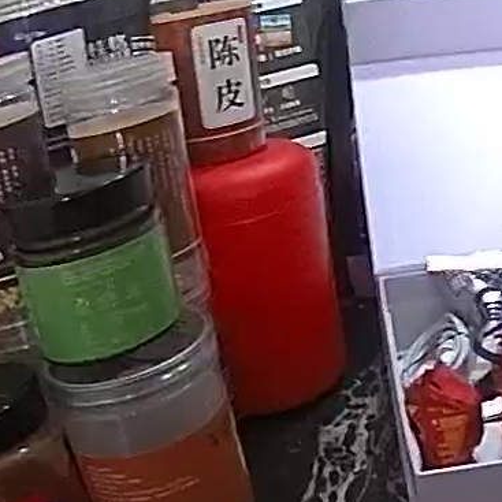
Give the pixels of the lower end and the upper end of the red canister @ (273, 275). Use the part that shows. (294, 409) and (256, 142)
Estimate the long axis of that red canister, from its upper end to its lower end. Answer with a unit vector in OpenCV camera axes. (0.15, 0.95, 0.27)
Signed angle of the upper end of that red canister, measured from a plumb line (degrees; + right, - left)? 2
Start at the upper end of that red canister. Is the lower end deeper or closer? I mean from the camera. Deeper.
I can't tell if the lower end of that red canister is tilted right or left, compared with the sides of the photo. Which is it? Right.
